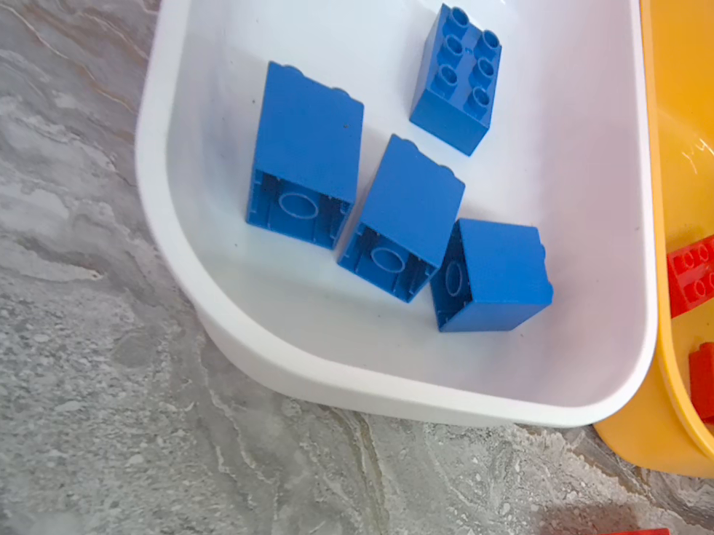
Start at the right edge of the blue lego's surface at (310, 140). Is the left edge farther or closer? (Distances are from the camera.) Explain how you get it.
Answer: Normal (right, down, forward): (0.27, -0.45, -0.85)
Result: closer
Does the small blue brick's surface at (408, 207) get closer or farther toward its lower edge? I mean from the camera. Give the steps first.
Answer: Normal (right, down, forward): (0.28, -0.44, -0.85)
Result: closer
